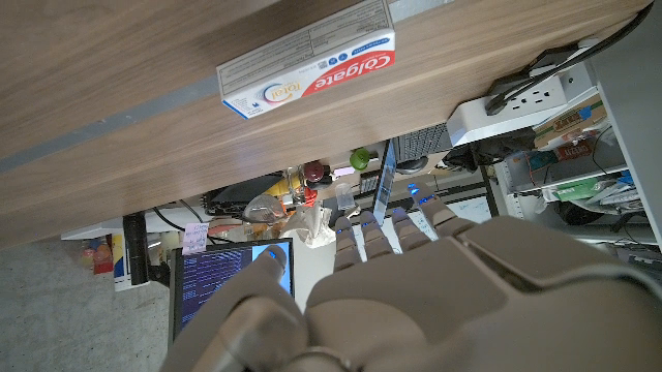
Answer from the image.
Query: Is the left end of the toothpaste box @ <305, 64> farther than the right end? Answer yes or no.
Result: yes
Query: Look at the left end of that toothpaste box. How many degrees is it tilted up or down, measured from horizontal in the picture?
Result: down by 22°
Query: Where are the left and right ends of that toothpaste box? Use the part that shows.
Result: <221, 98> and <393, 28>
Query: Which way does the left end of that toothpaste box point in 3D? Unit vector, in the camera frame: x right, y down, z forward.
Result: (-0.95, 0.25, 0.19)
